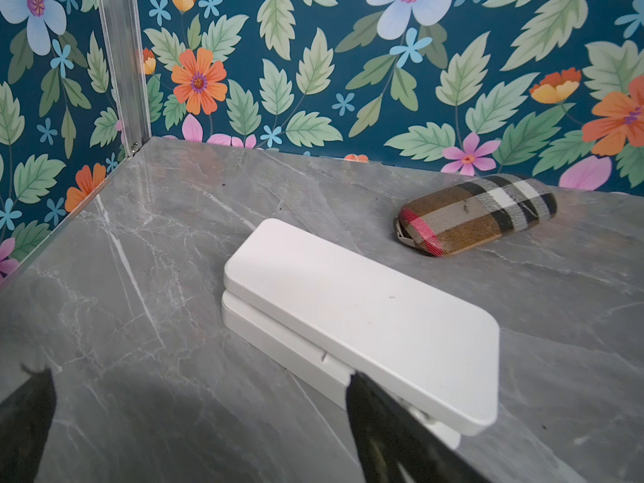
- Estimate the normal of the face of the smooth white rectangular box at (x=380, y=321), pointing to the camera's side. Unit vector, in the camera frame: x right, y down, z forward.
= [0.23, -0.70, -0.68]
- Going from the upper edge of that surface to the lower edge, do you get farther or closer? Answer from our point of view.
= closer
